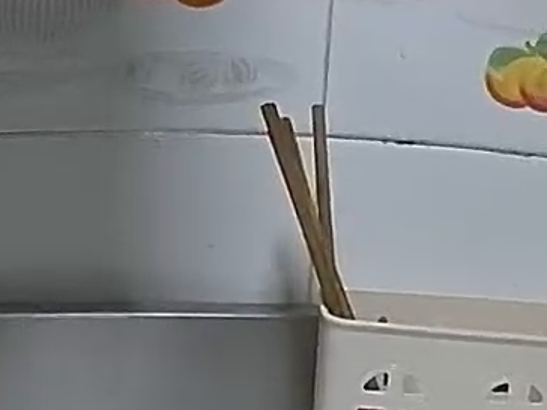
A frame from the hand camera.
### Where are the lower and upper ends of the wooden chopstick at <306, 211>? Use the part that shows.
<342, 321> and <269, 102>

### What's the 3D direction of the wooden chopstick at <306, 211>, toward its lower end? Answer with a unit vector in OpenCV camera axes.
[0.32, 0.95, 0.07]

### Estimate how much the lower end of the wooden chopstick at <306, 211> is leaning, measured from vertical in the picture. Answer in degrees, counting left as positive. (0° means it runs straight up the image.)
-18

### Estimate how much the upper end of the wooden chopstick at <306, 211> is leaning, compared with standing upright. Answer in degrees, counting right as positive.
-22

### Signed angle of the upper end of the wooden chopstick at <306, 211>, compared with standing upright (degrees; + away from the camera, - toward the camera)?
4

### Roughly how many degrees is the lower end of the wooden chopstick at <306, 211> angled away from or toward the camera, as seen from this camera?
away from the camera by 5 deg

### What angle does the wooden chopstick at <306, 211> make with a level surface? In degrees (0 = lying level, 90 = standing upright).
68 deg

